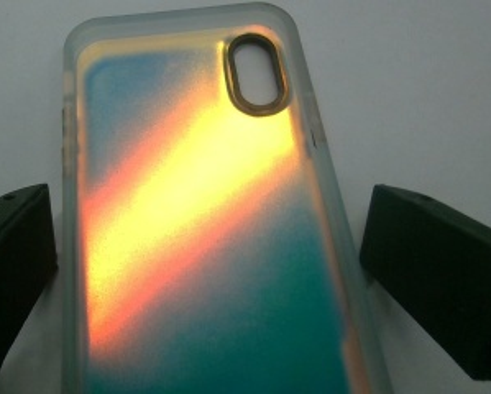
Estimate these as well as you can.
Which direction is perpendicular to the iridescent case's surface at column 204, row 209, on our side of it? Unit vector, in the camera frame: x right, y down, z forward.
[0.19, -0.33, -0.92]

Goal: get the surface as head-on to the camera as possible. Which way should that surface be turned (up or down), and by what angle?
Turn it 18 deg down.

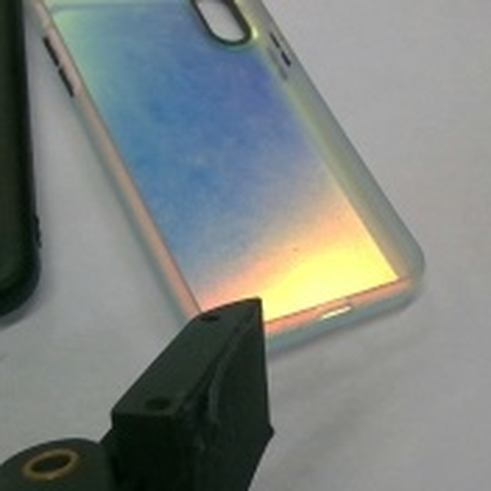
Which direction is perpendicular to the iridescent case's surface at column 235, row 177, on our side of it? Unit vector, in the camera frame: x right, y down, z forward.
[0.16, -0.58, -0.80]

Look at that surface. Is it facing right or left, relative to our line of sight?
Right.

